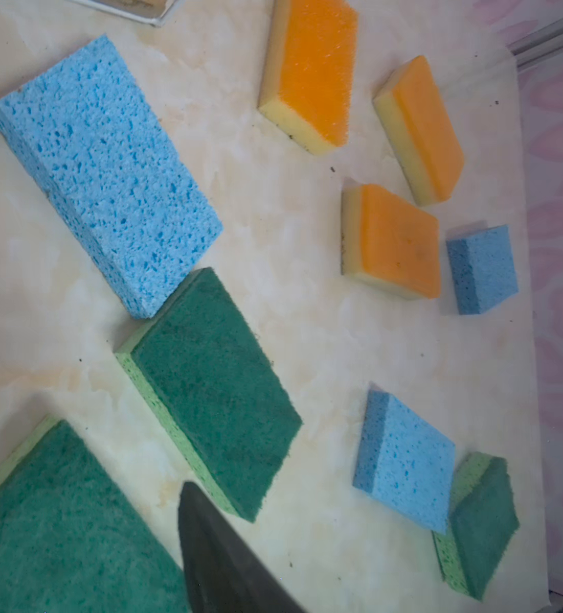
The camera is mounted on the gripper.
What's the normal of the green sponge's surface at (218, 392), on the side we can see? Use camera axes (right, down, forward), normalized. (0.83, -0.10, -0.55)
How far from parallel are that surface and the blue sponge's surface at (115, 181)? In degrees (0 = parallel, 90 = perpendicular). 1°
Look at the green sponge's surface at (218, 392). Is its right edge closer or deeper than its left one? Deeper
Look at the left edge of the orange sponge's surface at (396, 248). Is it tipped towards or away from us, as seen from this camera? Towards
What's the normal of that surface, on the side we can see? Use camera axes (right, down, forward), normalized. (0.82, -0.05, -0.57)
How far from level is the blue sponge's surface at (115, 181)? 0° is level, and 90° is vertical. 1°
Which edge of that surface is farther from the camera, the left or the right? Right
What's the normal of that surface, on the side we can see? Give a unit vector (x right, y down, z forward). (0.83, -0.08, -0.54)
